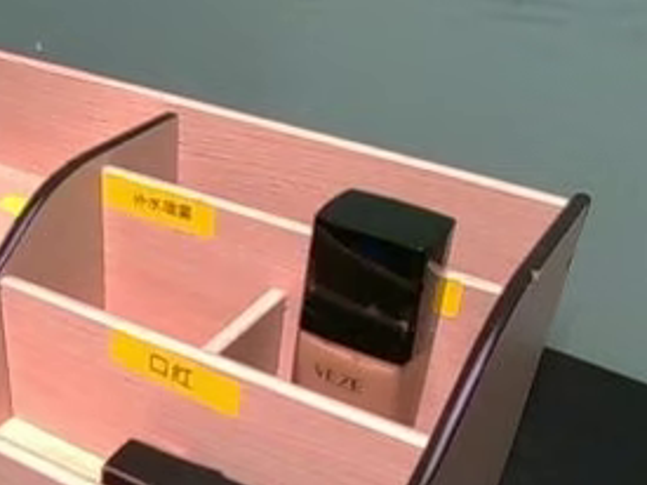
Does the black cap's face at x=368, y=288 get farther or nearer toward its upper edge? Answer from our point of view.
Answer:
Nearer
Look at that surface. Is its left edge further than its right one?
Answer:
Yes
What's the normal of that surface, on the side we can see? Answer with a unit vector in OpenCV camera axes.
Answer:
(-0.42, 0.35, -0.84)
